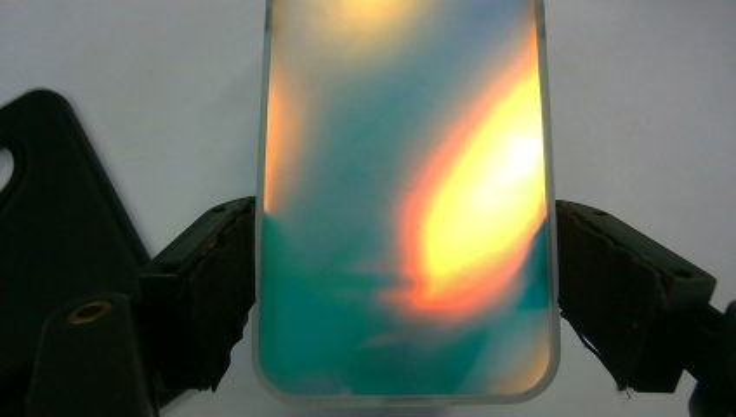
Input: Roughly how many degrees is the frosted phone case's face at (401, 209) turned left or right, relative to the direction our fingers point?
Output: 0°
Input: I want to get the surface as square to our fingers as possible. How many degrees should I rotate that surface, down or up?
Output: turn it down by 23°
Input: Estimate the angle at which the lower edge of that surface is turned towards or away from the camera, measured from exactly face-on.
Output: towards by 6°
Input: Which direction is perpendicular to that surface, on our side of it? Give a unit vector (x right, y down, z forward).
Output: (0.00, -0.11, -0.99)
